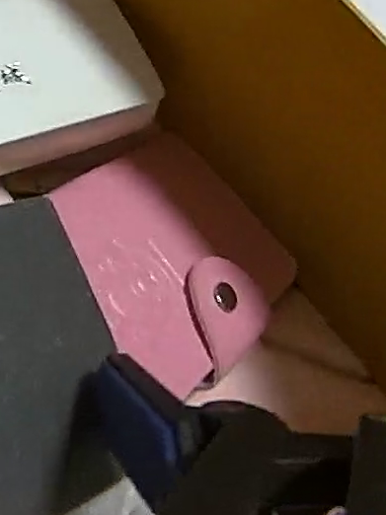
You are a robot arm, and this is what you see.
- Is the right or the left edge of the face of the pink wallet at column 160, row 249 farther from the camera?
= the right edge
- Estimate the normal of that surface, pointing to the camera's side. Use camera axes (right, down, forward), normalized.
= (0.53, -0.52, -0.67)
